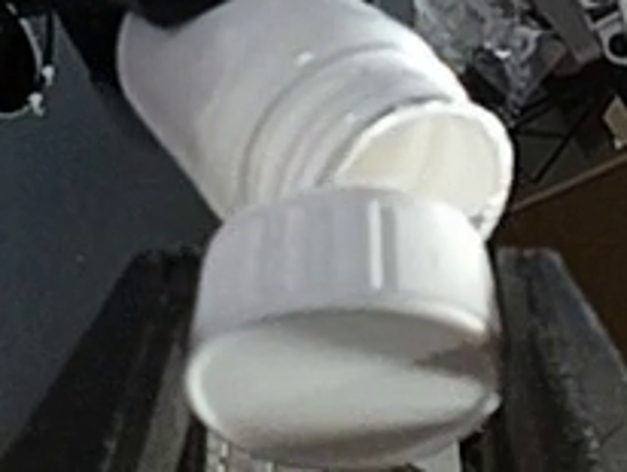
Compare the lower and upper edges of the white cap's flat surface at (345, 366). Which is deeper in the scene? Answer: The lower edge
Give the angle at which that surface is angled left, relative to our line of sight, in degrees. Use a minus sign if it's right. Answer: -4
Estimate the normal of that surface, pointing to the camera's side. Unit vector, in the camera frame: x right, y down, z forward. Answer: (0.01, 0.74, -0.67)
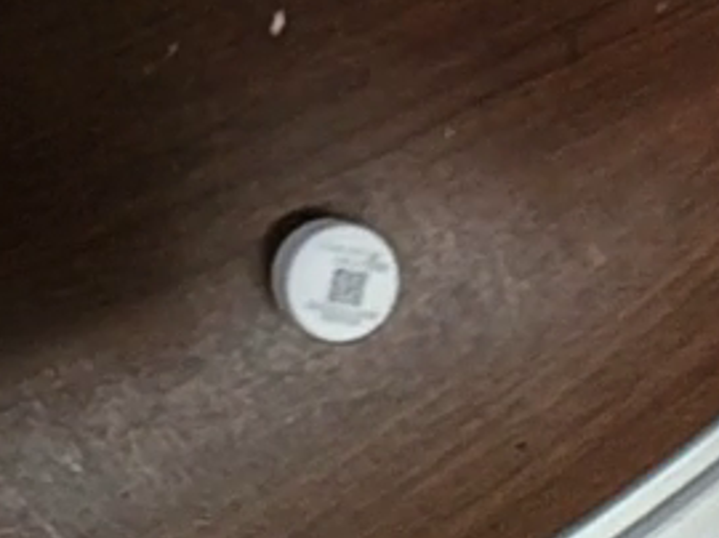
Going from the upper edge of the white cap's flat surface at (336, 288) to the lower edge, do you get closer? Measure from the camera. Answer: No
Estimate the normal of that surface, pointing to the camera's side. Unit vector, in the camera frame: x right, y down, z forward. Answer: (0.33, 0.13, -0.94)
